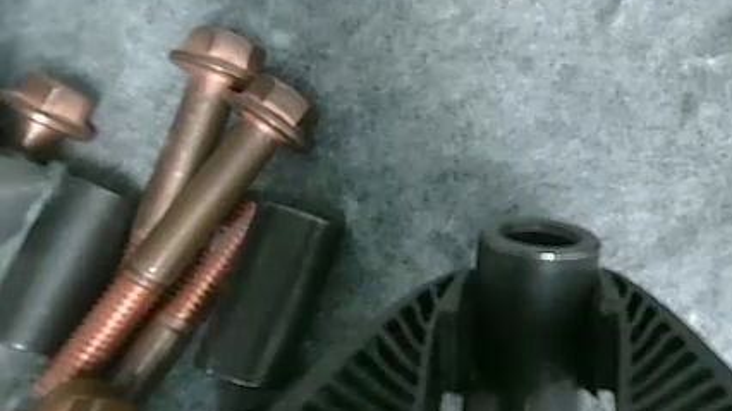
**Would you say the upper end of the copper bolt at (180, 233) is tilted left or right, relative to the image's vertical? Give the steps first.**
Ends: upper (293, 89); lower (50, 401)
Result: right

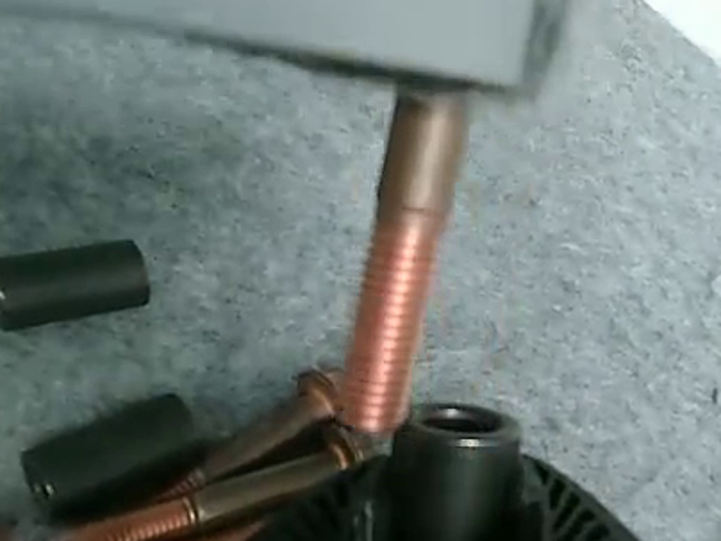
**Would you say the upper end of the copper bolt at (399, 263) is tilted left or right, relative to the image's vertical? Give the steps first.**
Ends: upper (434, 89); lower (364, 433)
Result: right

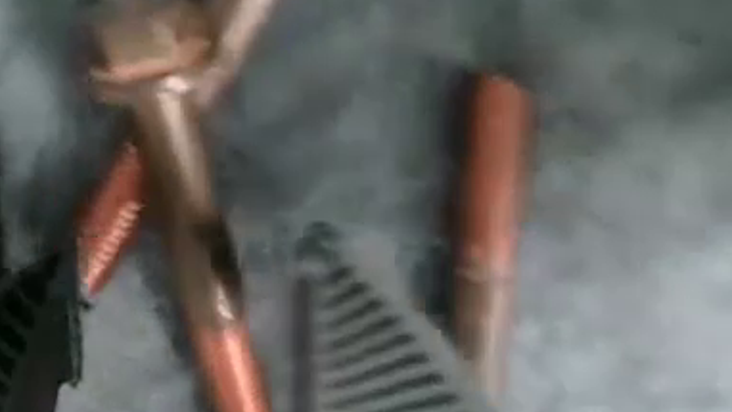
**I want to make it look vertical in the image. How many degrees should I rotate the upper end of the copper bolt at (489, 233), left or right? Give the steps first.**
Ends: upper (504, 77); lower (475, 392)
Result: turn it 5° left

